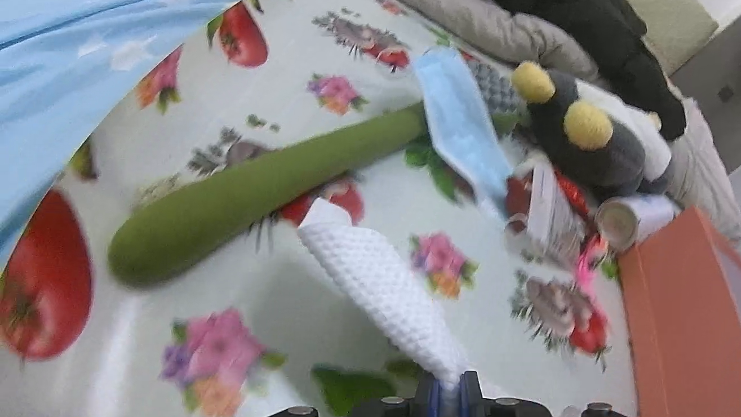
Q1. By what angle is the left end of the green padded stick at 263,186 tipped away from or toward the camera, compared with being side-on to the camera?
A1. toward the camera by 42 degrees

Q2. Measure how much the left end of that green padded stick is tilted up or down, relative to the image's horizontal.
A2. down by 27 degrees

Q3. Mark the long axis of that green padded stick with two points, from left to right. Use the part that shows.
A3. 112,275 and 426,116

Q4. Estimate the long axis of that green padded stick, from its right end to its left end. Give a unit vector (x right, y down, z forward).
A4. x=-0.59, y=0.37, z=-0.72

